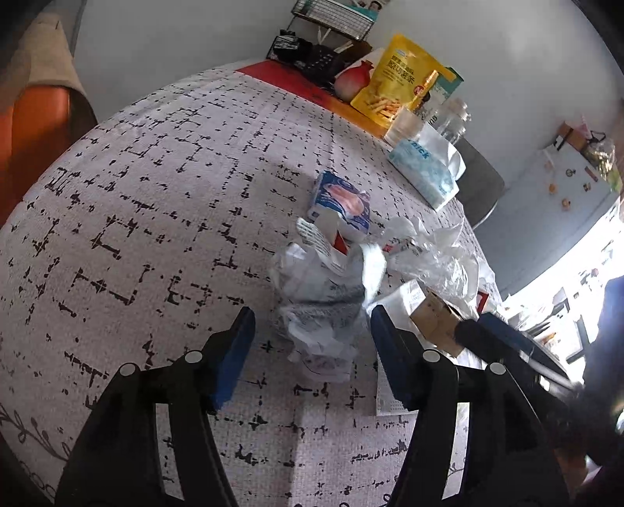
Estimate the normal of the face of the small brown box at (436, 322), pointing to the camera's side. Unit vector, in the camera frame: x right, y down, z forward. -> [-0.18, -0.06, -0.98]
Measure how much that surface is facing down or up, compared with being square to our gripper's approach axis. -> up by 20 deg
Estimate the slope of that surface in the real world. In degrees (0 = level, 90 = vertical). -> 50 deg
